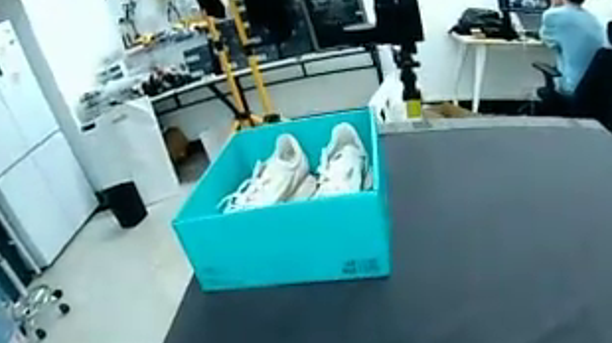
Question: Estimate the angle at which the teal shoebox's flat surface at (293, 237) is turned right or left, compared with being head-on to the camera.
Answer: 10° left

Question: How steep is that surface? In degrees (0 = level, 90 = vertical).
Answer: 89°

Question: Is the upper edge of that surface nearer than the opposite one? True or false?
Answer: true

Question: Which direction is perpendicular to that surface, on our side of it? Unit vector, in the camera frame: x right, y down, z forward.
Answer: x=-0.12, y=0.45, z=-0.88

